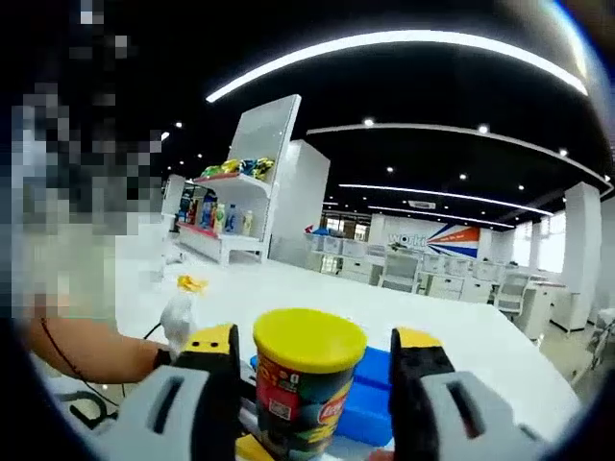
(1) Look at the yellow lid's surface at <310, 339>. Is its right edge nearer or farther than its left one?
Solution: Farther
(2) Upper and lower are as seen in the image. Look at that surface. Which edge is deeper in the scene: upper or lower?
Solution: Upper
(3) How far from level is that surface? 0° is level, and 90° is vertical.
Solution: 9 degrees
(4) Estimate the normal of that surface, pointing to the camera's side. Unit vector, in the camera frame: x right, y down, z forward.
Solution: x=0.16, y=-0.98, z=-0.15
